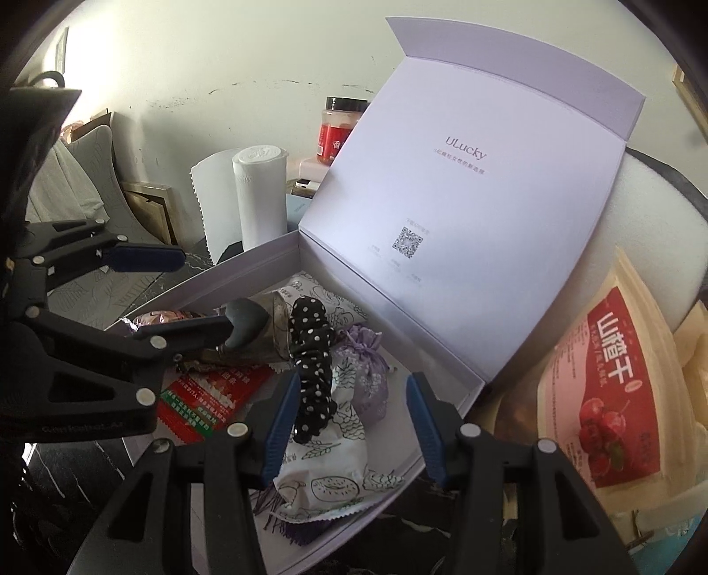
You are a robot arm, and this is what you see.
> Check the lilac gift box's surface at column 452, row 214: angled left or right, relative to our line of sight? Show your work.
Normal (right, down, forward): [-0.55, -0.02, -0.84]
Result: Left
